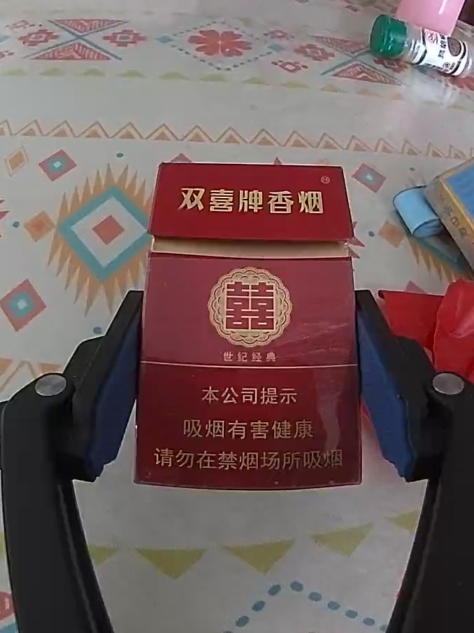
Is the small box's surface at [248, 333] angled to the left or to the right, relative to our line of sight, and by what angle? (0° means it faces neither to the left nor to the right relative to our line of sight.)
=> Right by 4 degrees
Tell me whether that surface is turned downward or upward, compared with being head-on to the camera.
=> Up
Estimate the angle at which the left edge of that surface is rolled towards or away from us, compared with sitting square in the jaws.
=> Towards by 3 degrees
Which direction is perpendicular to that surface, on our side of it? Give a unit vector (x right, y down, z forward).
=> [0.04, -0.22, -0.98]
